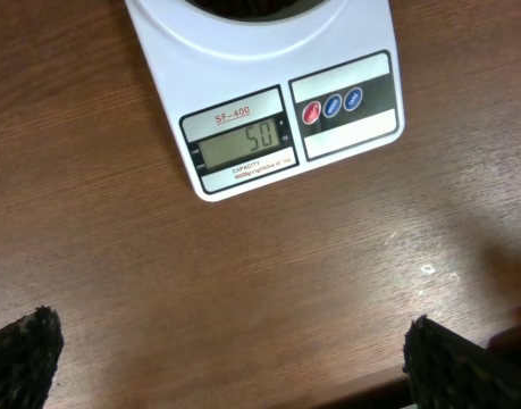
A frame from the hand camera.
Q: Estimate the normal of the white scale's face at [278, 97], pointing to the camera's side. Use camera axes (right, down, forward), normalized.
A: x=0.18, y=0.36, z=-0.92
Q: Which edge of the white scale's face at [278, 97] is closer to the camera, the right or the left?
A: The left edge
